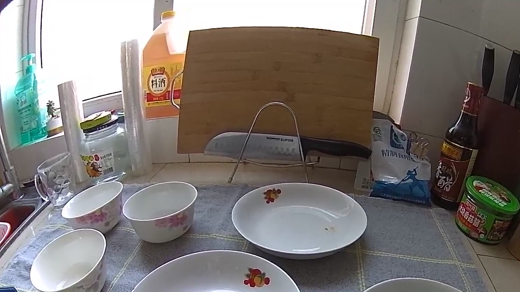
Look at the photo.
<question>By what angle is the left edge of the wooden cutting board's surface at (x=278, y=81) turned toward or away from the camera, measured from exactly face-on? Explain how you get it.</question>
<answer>Normal (right, down, forward): [-0.11, 0.00, -0.99]
Result: away by 3°</answer>
